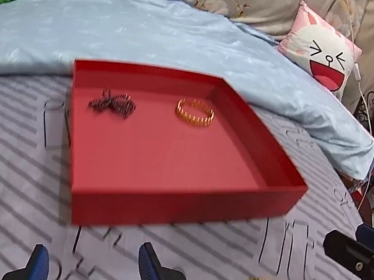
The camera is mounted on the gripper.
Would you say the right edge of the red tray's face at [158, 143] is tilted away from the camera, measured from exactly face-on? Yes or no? yes
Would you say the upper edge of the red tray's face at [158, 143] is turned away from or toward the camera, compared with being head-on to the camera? away from the camera
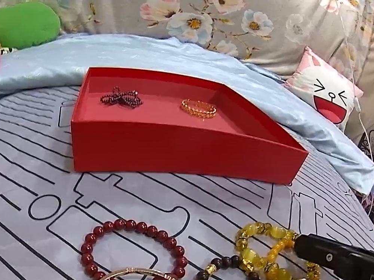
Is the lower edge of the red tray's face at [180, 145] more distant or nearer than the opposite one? more distant
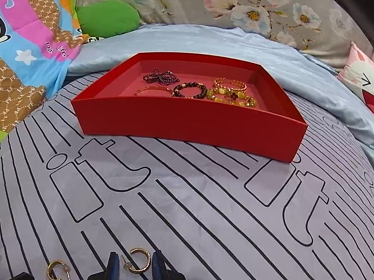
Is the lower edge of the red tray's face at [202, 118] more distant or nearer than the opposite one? more distant
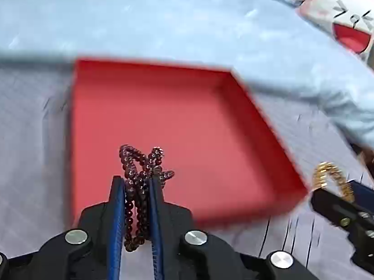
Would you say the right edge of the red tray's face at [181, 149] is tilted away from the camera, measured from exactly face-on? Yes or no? yes
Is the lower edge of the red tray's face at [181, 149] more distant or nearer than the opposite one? nearer
